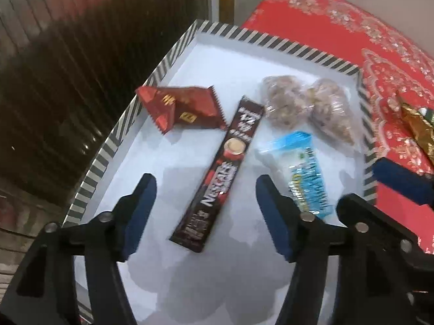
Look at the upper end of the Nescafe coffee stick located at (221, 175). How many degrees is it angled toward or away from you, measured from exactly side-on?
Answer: Away by 19°.
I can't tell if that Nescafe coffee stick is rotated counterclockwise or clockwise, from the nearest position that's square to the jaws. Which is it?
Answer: CW.
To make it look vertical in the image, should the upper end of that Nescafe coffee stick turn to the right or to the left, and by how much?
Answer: Turn it left by 25°.
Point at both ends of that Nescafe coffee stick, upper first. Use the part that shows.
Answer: (254, 100) and (184, 248)
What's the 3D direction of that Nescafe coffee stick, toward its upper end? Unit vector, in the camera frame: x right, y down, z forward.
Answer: (0.41, -0.85, 0.33)
